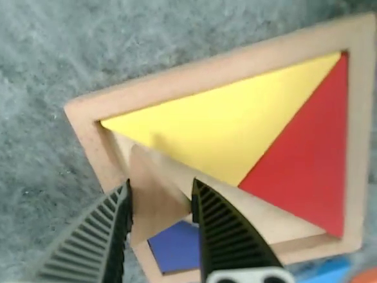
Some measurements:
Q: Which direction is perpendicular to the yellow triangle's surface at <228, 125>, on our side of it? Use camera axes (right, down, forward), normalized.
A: x=0.00, y=0.36, z=-0.93
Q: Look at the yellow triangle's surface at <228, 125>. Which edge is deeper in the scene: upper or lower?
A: lower
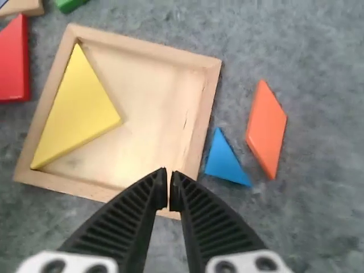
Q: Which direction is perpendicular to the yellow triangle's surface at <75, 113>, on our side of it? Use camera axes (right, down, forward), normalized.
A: x=0.02, y=-0.19, z=-0.98
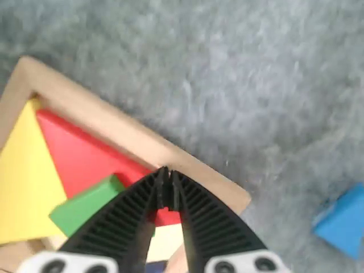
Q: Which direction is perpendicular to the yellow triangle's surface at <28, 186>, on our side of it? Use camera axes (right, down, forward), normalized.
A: x=-0.01, y=0.32, z=-0.95
